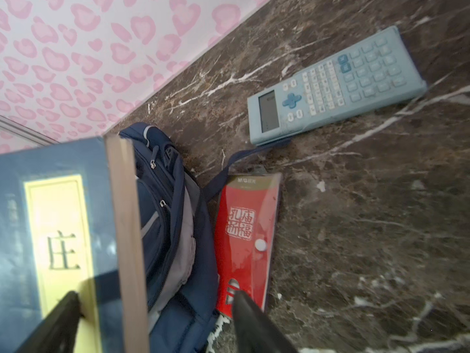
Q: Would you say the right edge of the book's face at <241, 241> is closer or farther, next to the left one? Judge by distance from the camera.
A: closer
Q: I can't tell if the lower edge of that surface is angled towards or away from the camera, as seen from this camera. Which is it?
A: towards the camera
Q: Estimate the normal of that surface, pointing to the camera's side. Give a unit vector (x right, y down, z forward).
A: (-0.51, -0.32, -0.80)
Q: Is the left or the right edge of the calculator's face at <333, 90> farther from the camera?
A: the left edge
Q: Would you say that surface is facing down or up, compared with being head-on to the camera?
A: up
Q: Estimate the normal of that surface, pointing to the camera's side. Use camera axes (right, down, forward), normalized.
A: (-0.50, -0.32, -0.81)
